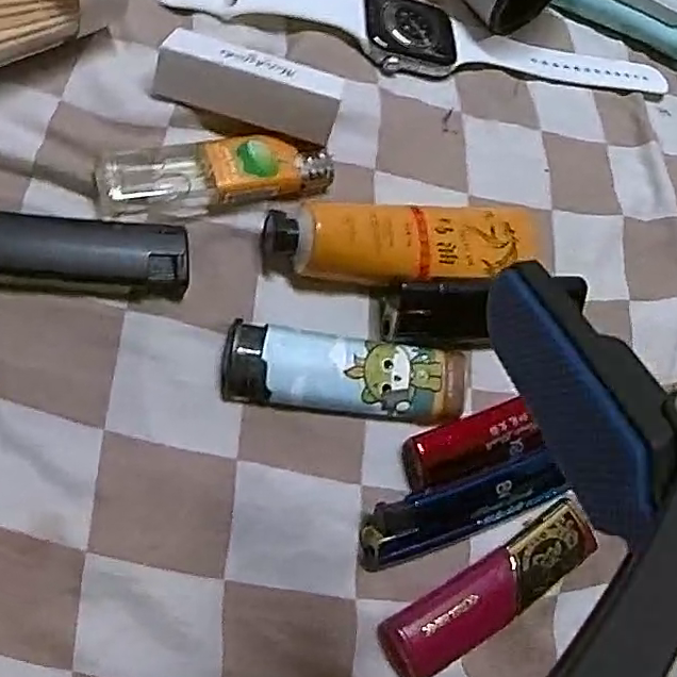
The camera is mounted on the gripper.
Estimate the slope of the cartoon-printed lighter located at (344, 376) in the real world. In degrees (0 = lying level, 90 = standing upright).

1 degree

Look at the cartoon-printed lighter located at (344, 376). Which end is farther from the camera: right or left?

Right

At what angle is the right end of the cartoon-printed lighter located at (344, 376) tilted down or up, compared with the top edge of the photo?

7 degrees down

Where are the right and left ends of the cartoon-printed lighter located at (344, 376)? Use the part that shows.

(466, 388) and (222, 357)

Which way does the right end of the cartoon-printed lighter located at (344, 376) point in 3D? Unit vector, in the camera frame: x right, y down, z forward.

x=0.93, y=0.16, z=0.34

